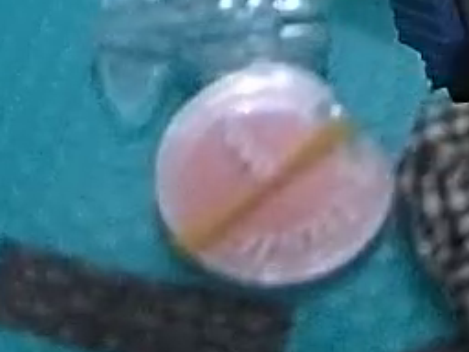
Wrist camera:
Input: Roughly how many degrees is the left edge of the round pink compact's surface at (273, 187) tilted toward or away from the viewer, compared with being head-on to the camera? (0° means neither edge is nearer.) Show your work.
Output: Normal (right, down, forward): x=-0.06, y=-0.15, z=-0.99
Result: Away from the viewer by 2°.
